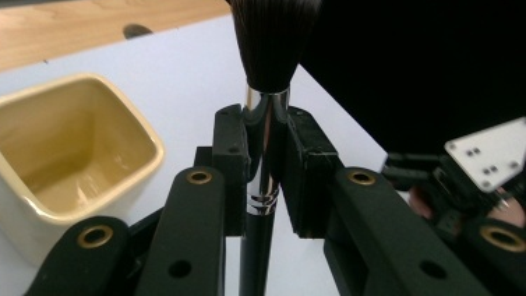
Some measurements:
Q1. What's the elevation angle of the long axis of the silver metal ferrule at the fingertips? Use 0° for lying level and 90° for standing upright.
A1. 49°

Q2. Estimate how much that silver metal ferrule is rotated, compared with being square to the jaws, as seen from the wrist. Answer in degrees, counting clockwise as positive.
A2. 0

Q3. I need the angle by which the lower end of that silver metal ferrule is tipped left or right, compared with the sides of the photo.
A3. 3° left

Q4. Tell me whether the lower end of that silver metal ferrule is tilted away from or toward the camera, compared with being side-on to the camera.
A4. Away

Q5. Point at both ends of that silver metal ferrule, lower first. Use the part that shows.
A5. x=262, y=215 and x=269, y=88

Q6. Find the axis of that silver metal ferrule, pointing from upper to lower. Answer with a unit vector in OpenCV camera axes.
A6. (-0.05, 0.90, 0.43)

